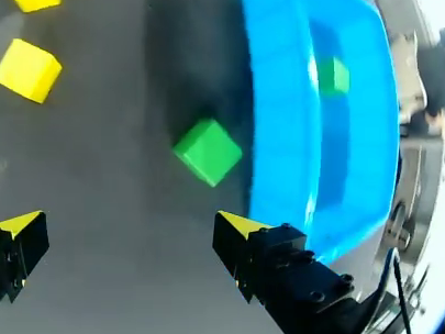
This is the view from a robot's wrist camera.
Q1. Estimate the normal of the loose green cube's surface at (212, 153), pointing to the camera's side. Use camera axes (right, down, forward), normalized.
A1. x=0.47, y=0.16, z=-0.87

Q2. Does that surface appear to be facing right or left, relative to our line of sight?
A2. Right

